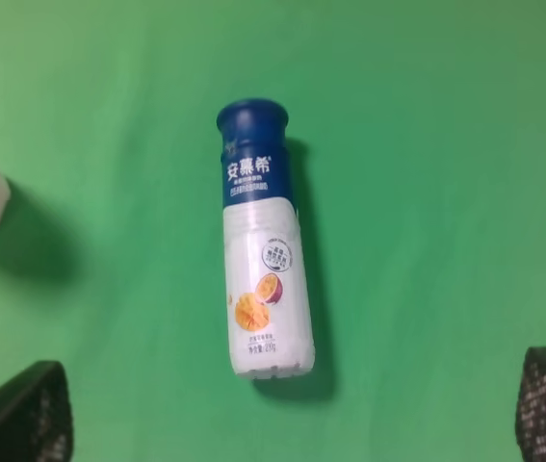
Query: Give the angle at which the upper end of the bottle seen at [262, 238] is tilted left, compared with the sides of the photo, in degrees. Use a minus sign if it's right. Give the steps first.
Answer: Ends: upper [249, 99]; lower [274, 377]
Result: 5
